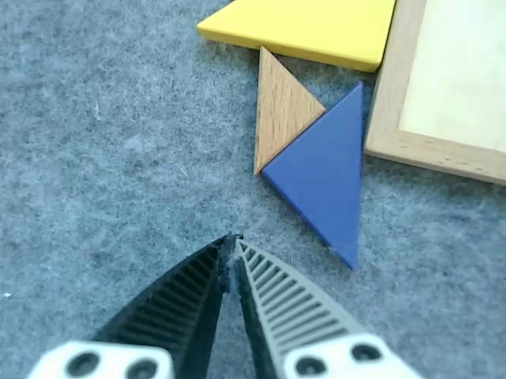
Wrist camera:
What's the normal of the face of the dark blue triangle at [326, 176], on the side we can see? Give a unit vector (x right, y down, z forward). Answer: (-0.07, -0.09, -0.99)
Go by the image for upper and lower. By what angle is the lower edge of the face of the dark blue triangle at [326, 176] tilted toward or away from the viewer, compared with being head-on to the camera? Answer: 7° toward
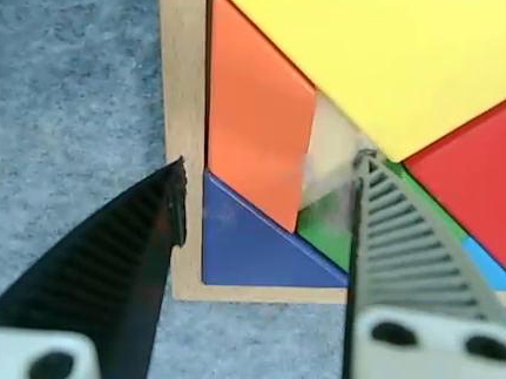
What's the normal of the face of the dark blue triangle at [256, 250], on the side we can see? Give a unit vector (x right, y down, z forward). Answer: (0.03, 0.69, -0.72)
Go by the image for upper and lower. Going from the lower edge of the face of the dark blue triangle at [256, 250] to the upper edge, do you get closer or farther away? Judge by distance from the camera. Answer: closer
